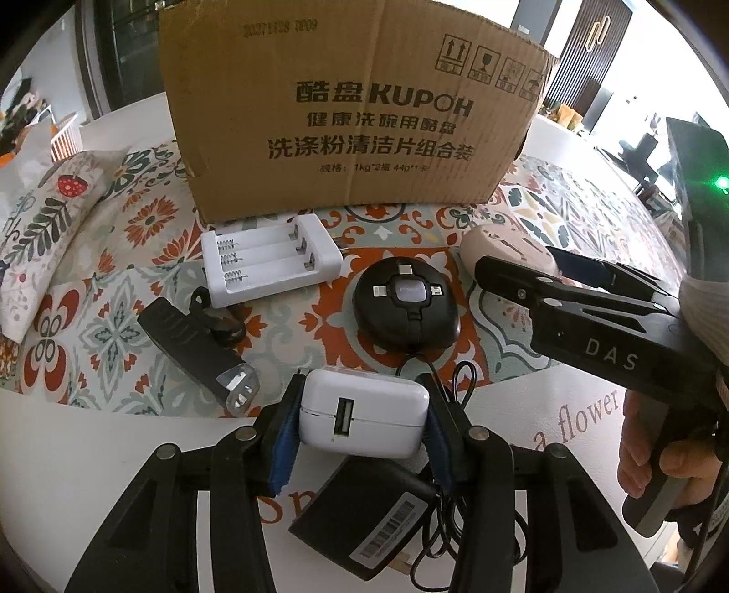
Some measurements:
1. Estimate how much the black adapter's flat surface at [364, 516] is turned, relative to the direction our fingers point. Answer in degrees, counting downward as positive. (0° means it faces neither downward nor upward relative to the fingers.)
-41
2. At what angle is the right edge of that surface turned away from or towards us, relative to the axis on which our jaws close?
2° towards
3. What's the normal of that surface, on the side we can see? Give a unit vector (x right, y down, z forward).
[-0.01, -0.48, -0.88]
